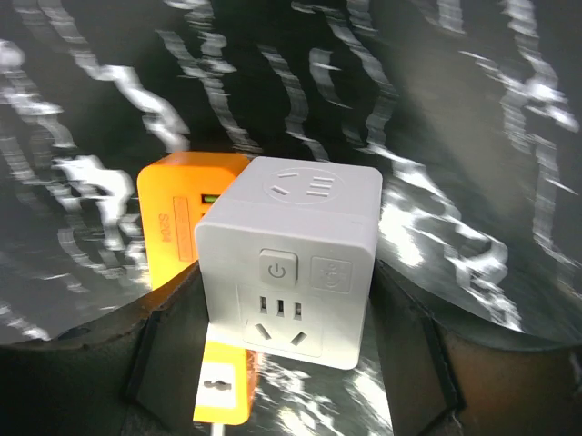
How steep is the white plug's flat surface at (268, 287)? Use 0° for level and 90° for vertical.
10°.
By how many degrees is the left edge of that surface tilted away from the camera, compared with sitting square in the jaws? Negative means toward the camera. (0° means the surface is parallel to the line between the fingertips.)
12
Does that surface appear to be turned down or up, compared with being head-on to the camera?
Down.
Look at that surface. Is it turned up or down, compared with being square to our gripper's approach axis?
Up.
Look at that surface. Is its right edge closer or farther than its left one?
Closer.
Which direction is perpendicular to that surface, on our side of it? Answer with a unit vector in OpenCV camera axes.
(-0.22, 0.47, -0.85)
